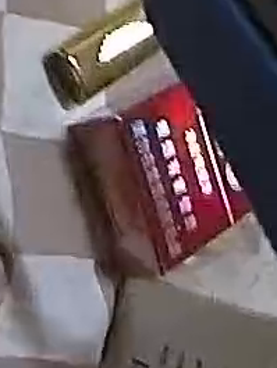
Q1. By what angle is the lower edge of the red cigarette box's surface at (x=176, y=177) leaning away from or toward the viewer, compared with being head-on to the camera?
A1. away by 3°

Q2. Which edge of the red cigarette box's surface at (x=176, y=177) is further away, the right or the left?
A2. right

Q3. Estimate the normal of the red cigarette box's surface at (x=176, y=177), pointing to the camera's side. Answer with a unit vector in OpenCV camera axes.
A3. (0.60, 0.06, -0.80)

